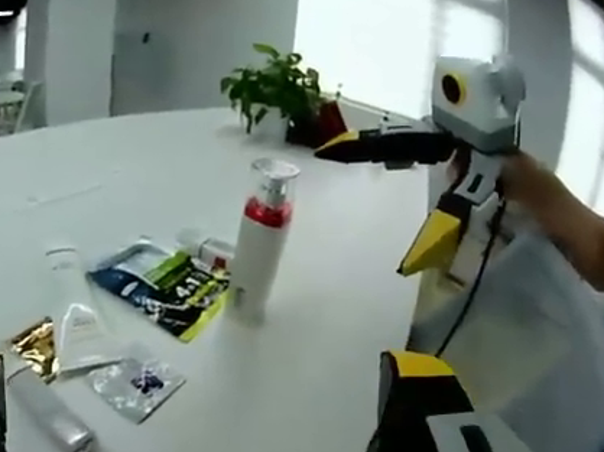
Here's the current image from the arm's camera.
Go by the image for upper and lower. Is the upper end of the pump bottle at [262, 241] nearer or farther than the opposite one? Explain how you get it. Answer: Ends: upper [277, 158]; lower [243, 322]
Axis, lower to upper (right, down, forward): x=0.22, y=-0.90, z=-0.38
Result: nearer
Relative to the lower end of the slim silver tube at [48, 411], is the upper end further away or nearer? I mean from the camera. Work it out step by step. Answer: Ends: upper [13, 370]; lower [87, 449]
Axis, lower to upper (right, down, forward): x=-0.92, y=-0.37, z=0.13
Result: further away
